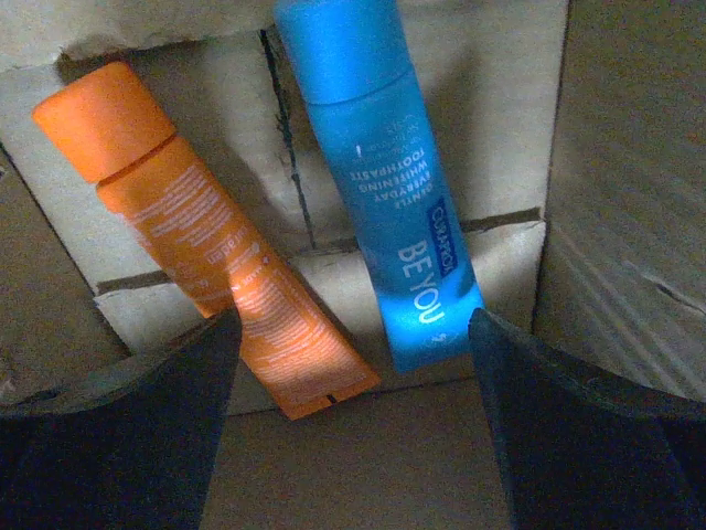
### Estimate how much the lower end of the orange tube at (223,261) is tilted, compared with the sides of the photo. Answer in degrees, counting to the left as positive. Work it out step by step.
Ends: lower (348,411); upper (75,81)
Result: -40

